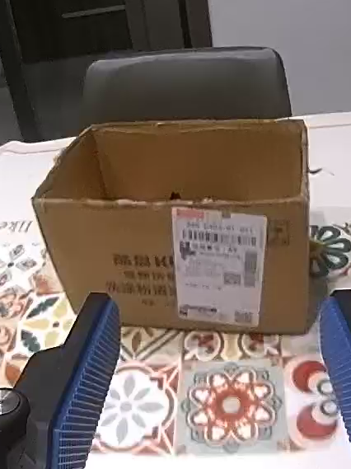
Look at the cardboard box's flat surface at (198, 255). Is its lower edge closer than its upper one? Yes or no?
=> no
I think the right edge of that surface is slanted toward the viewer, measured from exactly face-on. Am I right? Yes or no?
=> yes
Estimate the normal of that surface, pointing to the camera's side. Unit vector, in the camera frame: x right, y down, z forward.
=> [-0.22, 0.62, -0.75]
